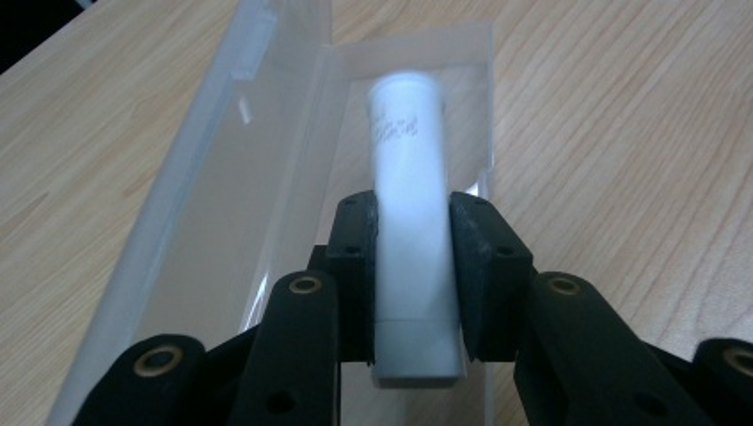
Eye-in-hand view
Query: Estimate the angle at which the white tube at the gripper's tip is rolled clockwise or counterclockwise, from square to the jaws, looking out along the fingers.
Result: 0 degrees
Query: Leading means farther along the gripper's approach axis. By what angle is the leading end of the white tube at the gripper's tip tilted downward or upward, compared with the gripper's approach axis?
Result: 50 degrees upward
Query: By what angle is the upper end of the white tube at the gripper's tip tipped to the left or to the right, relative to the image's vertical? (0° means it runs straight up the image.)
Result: 2 degrees to the left
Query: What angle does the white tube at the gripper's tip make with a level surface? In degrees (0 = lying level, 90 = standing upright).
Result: 6 degrees
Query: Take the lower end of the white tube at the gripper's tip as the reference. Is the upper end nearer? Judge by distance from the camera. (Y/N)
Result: N
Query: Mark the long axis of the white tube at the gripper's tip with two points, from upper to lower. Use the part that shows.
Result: (x=406, y=71) and (x=419, y=384)
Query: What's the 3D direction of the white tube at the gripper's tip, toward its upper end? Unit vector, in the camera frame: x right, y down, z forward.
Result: [-0.01, -0.93, 0.37]
